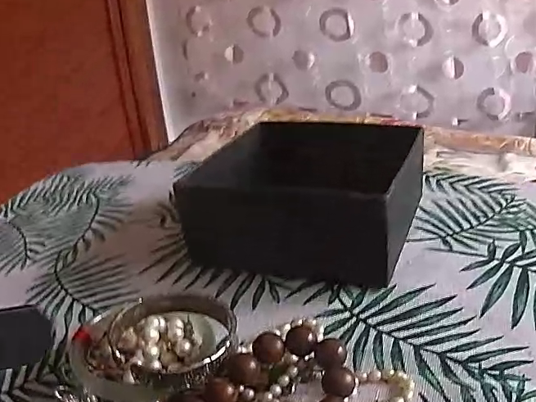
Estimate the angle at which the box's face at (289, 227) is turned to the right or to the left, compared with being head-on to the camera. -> 23° to the left
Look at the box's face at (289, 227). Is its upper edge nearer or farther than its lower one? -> nearer
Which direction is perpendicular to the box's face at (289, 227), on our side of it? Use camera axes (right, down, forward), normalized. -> [-0.38, 0.43, -0.82]
